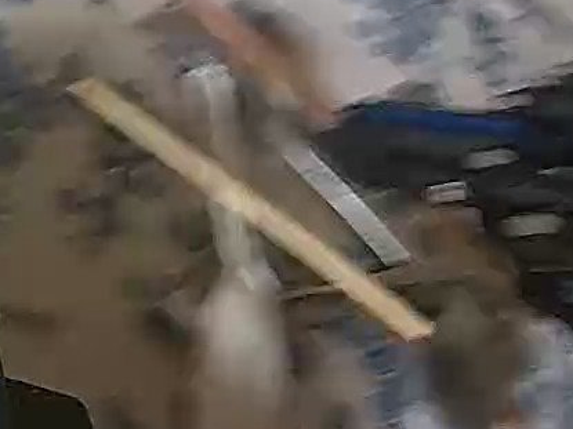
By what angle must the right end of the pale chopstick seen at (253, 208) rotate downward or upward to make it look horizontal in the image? Turn it up by 36°.
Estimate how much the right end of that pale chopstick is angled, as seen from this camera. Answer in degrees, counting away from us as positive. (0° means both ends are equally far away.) 1
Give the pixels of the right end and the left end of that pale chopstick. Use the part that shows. (428, 338) and (74, 81)
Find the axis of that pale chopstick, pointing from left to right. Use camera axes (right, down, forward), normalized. (0.81, 0.58, 0.05)
